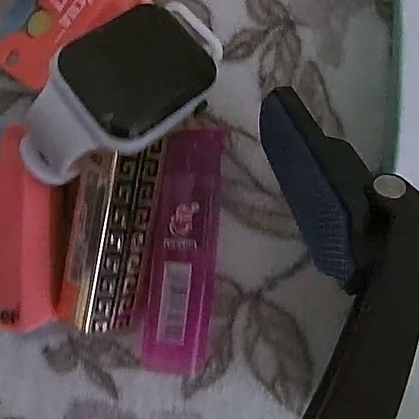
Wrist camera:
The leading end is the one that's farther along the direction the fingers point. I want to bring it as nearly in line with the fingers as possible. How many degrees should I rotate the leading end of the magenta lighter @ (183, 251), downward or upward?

Turn it down by 47 deg

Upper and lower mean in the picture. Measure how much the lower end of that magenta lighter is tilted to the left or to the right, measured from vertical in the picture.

Left by 7 deg

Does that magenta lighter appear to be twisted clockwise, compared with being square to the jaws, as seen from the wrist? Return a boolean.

True

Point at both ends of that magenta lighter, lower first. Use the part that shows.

(166, 372) and (196, 127)

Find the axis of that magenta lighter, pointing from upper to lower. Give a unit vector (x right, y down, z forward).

x=-0.08, y=1.00, z=0.01

